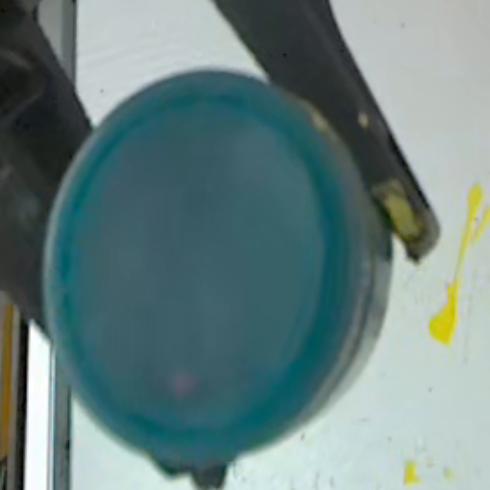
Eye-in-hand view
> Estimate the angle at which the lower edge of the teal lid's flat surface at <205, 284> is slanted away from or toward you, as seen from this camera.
2° toward me
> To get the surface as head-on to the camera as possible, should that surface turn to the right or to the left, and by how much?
turn it 14° to the right
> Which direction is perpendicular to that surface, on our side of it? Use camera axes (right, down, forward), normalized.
x=-0.21, y=-0.05, z=-0.98
